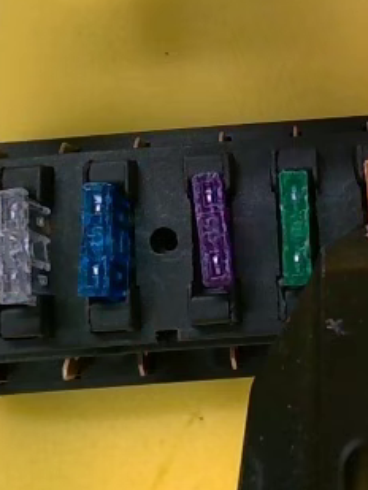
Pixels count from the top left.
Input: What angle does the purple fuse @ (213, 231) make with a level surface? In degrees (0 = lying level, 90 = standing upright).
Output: 1°
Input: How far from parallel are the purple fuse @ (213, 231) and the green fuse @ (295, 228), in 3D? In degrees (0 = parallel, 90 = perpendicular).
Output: 9°
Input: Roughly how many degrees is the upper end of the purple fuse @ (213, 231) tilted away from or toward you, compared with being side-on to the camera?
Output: 11° away
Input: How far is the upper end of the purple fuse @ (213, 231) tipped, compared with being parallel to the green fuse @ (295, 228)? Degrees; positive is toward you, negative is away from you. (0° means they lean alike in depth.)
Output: -6
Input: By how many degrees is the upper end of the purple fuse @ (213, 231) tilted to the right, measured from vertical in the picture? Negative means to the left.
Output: -7
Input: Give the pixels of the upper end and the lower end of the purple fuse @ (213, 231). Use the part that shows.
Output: (206, 172) and (219, 290)
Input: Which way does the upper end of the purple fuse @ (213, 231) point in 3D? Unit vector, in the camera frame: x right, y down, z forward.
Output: (-0.11, -0.98, 0.17)
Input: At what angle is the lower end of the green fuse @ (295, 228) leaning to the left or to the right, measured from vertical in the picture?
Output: 1° right
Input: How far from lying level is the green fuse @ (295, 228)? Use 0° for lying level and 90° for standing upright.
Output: 3°
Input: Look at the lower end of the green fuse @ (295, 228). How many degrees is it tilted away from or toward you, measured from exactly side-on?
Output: 5° toward
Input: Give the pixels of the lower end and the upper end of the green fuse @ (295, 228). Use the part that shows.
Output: (296, 286) and (294, 170)
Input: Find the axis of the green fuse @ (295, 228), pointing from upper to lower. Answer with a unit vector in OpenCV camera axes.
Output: (0.00, 1.00, -0.06)
